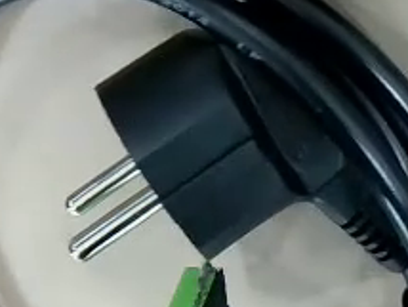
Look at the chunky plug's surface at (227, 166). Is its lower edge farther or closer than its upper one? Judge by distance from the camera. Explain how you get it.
Normal (right, down, forward): x=-0.01, y=0.39, z=-0.92
Result: Farther
